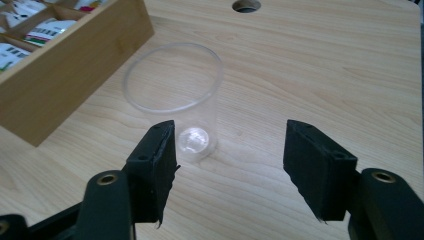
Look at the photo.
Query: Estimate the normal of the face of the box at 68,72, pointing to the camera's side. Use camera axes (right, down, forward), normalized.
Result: (0.89, 0.32, -0.33)
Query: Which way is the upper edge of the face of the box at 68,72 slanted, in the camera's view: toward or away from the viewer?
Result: toward
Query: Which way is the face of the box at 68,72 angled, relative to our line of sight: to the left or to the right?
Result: right
